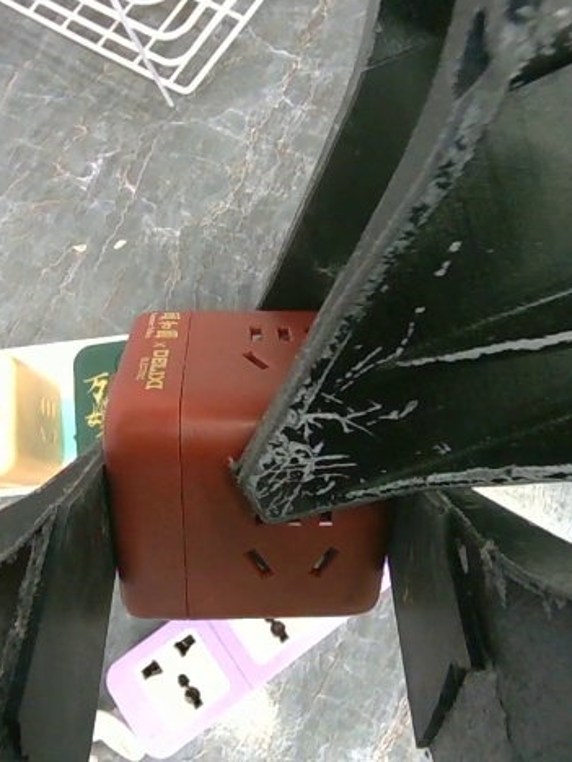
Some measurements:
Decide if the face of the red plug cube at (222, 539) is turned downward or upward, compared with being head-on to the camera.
Down.

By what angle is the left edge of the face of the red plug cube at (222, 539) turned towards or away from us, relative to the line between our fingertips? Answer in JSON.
{"direction": "towards", "degrees": 4}

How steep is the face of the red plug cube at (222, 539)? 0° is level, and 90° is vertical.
43 deg.

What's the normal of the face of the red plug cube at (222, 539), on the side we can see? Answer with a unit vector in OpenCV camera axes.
x=0.10, y=0.46, z=-0.88

